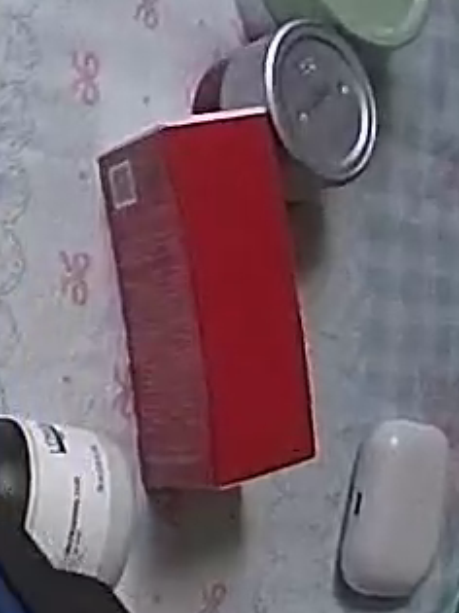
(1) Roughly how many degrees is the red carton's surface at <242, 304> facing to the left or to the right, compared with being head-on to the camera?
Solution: 36 deg right
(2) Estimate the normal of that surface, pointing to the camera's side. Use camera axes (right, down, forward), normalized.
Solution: (0.58, -0.09, -0.81)
